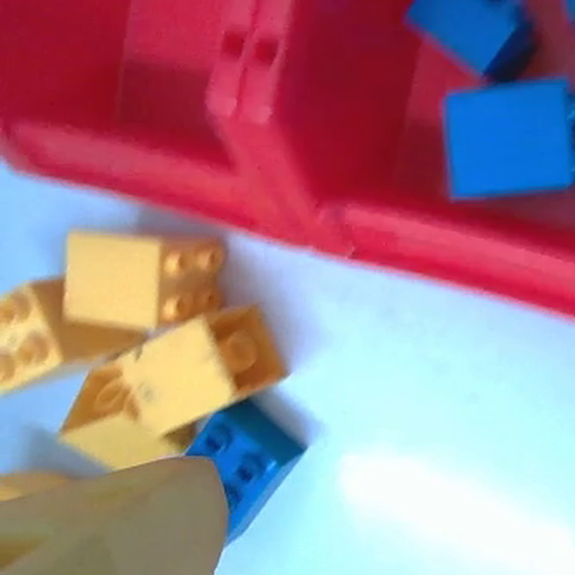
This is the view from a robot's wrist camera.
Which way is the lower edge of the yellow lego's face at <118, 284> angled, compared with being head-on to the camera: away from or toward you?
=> away
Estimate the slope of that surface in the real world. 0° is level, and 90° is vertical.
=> 1 degree
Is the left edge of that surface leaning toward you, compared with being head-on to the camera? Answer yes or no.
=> no
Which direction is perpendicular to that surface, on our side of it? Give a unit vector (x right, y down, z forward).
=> [-0.52, 0.12, -0.85]
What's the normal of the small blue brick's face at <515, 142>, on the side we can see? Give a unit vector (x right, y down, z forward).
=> [-0.54, 0.10, -0.84]
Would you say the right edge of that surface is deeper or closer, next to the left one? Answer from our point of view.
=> closer
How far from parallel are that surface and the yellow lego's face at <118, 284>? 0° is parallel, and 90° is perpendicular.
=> 1 degree
